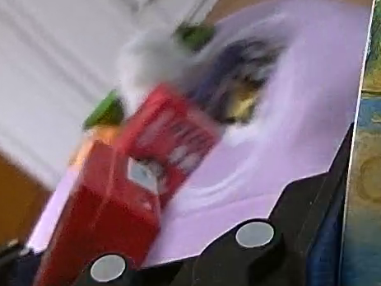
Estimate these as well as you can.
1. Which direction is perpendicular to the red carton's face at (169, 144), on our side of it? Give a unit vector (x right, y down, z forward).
[0.11, 0.45, -0.89]
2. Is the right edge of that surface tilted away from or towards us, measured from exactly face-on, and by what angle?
Away by 5°.
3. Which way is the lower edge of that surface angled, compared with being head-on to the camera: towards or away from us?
Away.
